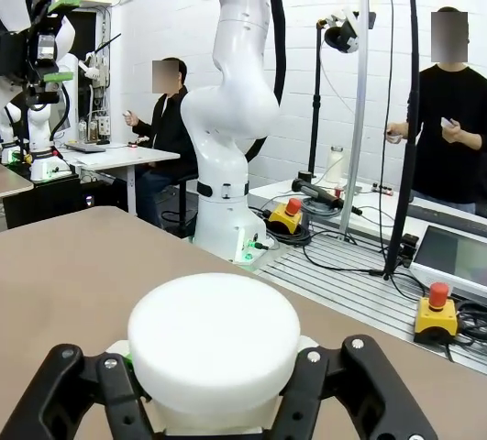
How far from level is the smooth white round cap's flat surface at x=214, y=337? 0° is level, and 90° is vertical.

6°

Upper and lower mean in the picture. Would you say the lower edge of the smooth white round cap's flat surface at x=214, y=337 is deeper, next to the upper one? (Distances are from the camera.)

no

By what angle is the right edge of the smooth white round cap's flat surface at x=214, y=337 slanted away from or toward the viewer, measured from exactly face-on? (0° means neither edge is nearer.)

toward the viewer by 3°

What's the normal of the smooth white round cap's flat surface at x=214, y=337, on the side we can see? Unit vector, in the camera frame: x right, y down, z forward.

(0.00, -0.90, -0.43)

